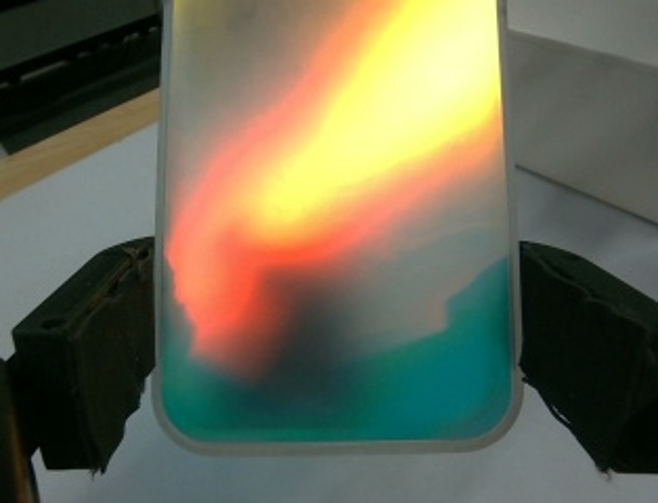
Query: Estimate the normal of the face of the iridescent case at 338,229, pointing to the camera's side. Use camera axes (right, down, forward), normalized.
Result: [0.05, -0.04, -1.00]
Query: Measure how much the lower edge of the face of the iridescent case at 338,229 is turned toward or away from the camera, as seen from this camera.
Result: 5 degrees toward the camera.
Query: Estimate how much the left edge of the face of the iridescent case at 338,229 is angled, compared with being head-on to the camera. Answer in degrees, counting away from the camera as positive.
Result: -4
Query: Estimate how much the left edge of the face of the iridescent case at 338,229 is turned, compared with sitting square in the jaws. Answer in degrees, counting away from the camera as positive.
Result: 2
